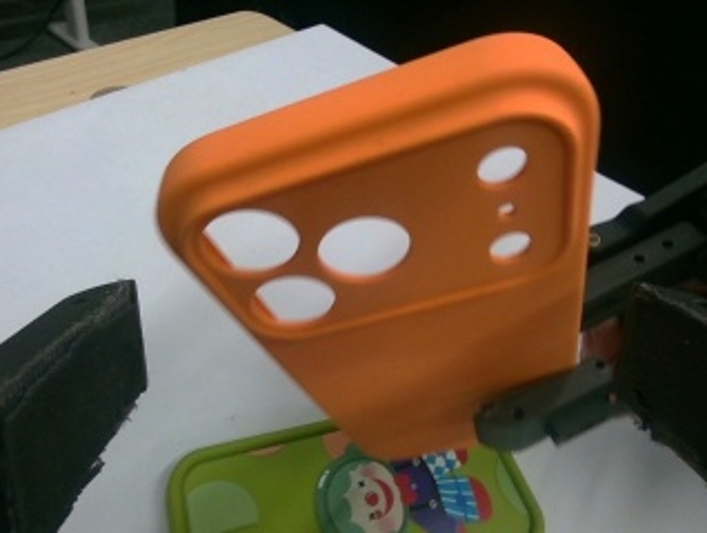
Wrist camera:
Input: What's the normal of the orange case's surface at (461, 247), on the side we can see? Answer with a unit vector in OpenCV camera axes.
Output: x=0.11, y=0.75, z=-0.65
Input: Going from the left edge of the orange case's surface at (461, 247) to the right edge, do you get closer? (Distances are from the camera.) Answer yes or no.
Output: no
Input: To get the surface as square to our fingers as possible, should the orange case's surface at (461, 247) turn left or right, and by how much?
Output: turn it 6 degrees left
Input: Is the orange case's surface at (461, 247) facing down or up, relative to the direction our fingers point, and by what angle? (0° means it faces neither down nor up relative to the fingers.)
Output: 31 degrees down
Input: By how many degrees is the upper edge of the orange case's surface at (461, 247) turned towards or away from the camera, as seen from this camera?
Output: 49 degrees towards the camera
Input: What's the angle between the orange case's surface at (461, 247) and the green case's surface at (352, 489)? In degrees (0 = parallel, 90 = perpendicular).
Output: 89 degrees
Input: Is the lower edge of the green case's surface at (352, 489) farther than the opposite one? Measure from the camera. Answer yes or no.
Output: no
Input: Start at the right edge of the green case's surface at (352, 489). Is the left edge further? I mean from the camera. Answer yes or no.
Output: no
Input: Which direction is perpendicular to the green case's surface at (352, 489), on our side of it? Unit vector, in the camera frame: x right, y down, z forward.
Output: x=0.25, y=-0.65, z=-0.72
